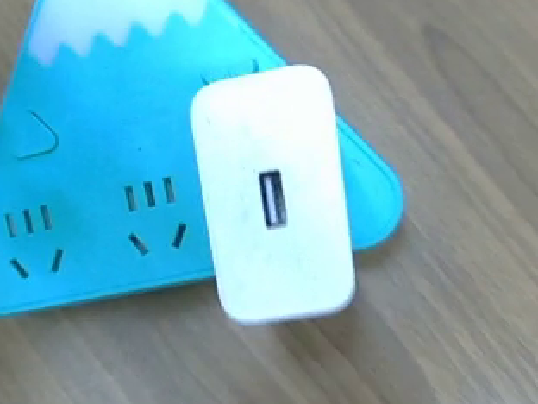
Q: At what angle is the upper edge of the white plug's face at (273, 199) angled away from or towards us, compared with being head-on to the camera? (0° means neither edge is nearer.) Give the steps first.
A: Normal (right, down, forward): (-0.11, -0.03, -0.99)
Result: 2 degrees away
